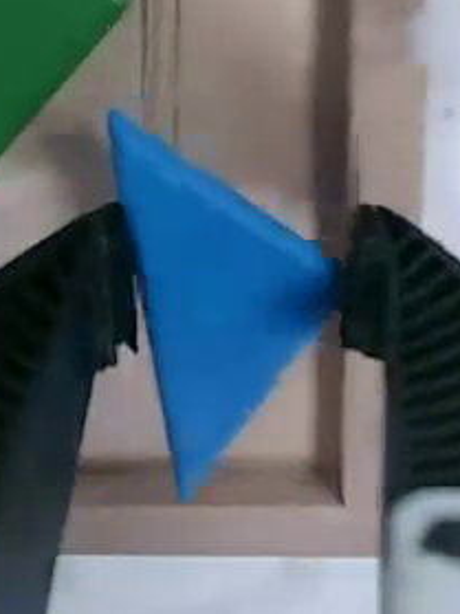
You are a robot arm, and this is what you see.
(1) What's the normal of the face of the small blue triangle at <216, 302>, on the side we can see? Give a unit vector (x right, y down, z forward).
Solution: (0.03, 0.46, -0.89)
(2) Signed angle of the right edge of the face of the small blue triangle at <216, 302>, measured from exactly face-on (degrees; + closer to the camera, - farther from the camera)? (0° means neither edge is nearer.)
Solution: -1
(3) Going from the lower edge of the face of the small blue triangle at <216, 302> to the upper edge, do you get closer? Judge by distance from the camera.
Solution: Yes
